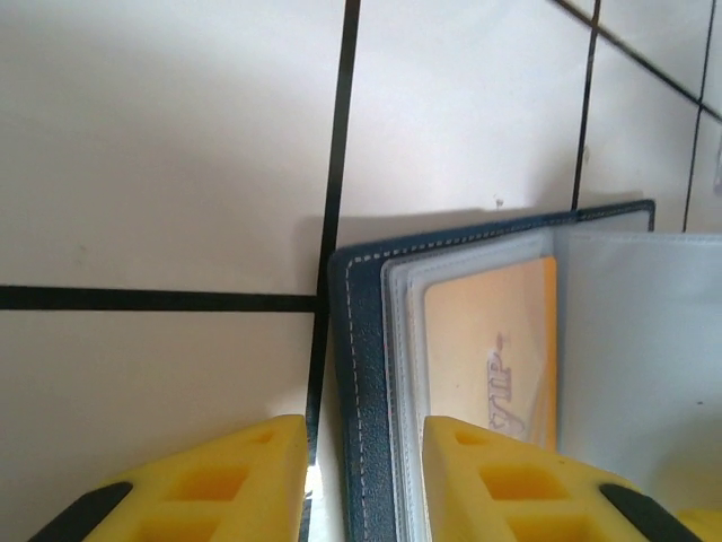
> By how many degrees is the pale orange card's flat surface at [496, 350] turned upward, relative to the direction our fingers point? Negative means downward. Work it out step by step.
Normal (right, down, forward): x=0.57, y=0.07, z=-0.82
Fingers: x=0.00, y=-0.44, z=0.90
Result: 21
